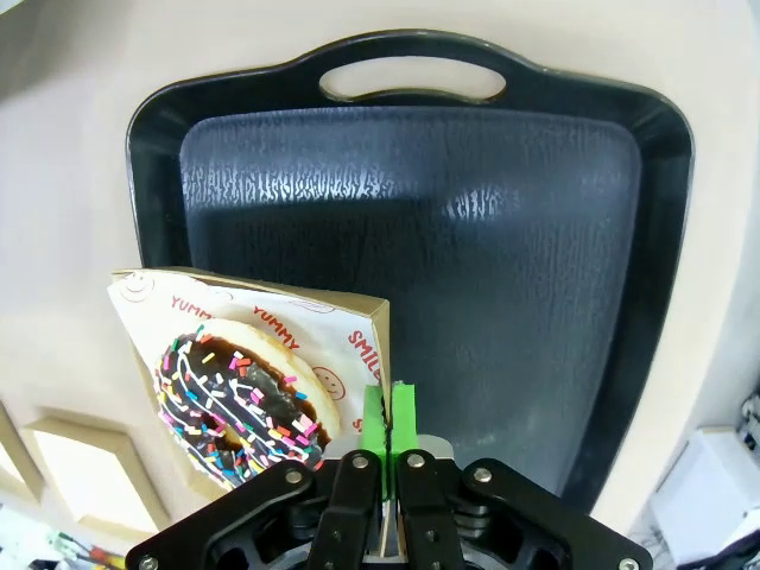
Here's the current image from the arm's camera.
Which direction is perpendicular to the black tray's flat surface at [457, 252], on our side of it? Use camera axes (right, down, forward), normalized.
(-0.06, 0.38, -0.92)
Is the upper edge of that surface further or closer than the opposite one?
closer
